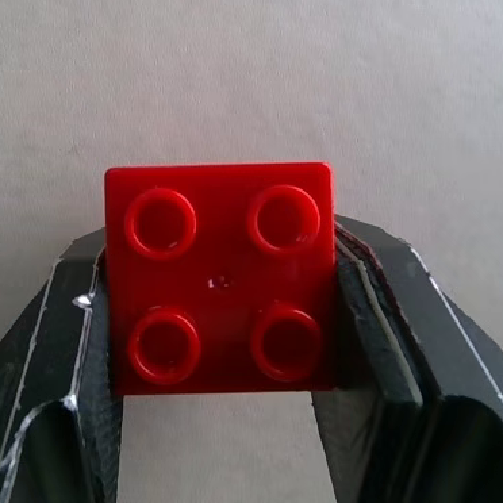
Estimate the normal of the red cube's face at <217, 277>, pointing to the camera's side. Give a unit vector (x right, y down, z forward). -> x=0.13, y=0.07, z=-0.99
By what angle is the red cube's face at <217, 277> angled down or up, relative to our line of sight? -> down by 7°
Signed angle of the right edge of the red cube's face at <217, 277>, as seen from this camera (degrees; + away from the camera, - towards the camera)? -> 4
